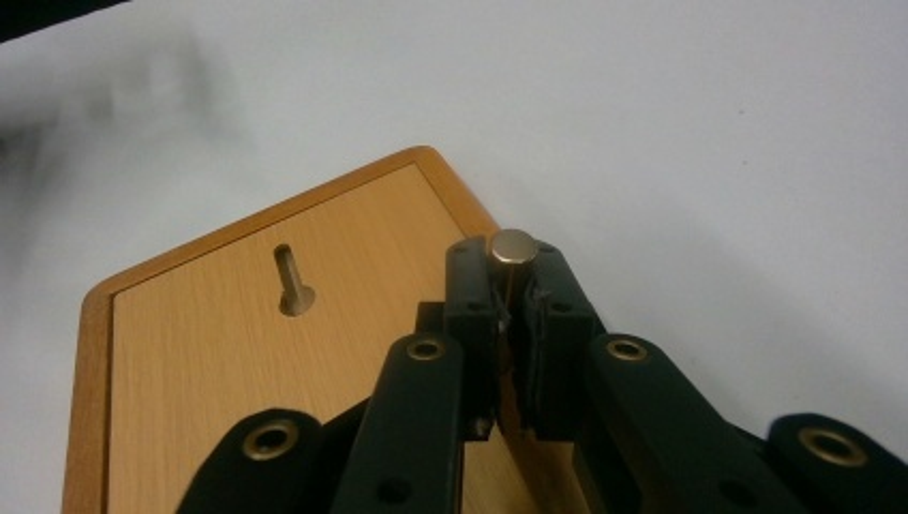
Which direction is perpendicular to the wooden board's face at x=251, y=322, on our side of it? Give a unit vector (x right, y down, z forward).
[-0.15, -0.60, -0.79]
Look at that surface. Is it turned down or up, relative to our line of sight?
Up.
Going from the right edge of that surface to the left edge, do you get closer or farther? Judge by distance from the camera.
Farther.
